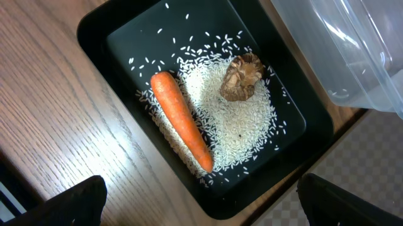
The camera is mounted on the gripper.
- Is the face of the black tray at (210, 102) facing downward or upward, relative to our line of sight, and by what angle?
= 0°
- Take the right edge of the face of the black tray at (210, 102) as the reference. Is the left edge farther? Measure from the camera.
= No
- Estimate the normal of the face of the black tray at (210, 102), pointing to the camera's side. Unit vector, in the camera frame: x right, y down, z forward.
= [0.11, 0.05, -0.99]
